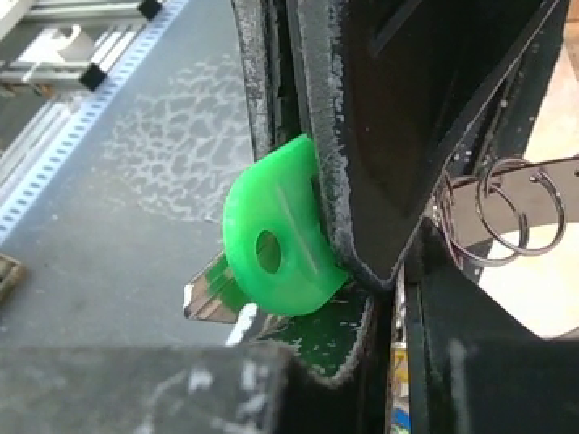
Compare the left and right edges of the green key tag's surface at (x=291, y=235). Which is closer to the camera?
Left.
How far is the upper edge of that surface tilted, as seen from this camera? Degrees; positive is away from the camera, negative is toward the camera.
6
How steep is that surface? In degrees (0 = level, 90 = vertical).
81°.
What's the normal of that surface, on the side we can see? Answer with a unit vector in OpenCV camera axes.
[0.72, -0.09, -0.69]
